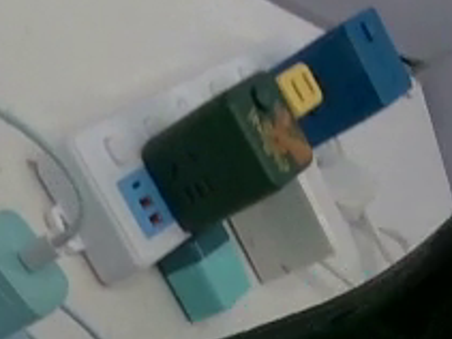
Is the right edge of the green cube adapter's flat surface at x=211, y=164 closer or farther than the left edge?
Closer
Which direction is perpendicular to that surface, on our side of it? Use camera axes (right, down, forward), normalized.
[-0.38, 0.26, -0.89]
